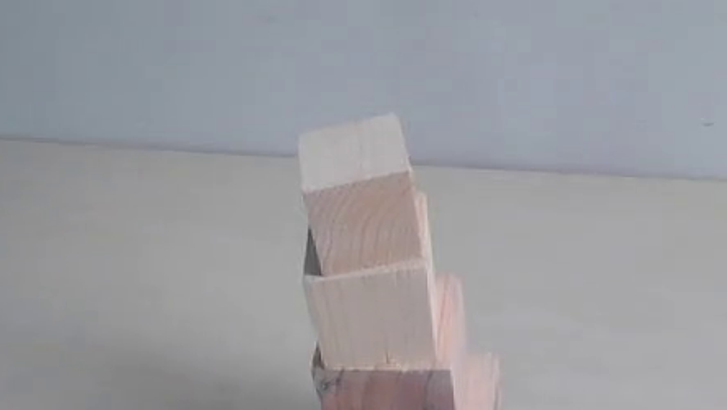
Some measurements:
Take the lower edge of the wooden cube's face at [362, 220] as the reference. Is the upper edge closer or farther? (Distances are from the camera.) closer
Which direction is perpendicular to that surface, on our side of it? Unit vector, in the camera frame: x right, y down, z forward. (0.07, 0.54, -0.84)
